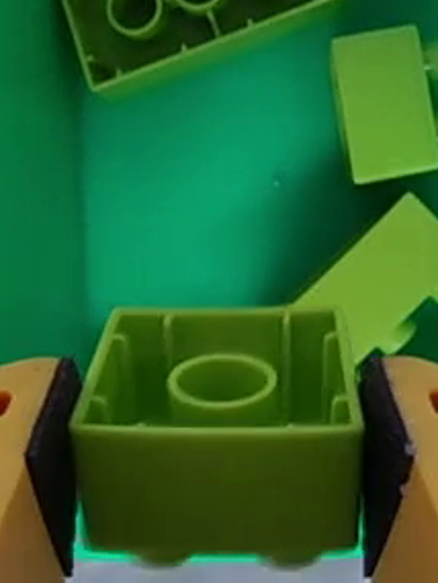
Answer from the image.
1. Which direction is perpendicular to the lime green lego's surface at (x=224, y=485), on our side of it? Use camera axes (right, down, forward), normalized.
(-0.05, 0.41, -0.91)
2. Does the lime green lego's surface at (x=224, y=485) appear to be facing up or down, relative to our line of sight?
down
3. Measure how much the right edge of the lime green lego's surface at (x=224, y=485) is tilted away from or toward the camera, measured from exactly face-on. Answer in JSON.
{"direction": "toward", "degrees": 3}
